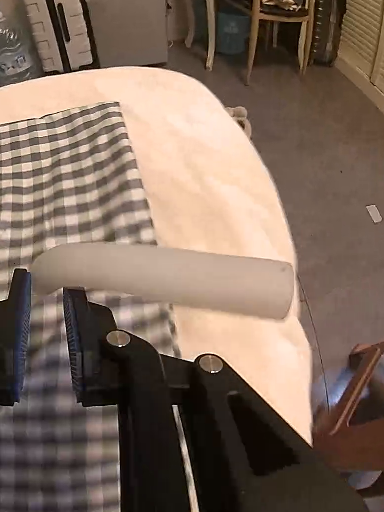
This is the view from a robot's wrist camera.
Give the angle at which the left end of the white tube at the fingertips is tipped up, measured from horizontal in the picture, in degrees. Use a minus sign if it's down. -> 8
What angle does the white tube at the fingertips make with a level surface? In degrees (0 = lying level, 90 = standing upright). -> 3 degrees.
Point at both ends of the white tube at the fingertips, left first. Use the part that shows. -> x=32, y=254 and x=295, y=290
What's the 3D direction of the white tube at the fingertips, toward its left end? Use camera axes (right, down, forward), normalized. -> x=-0.99, y=-0.13, z=-0.05
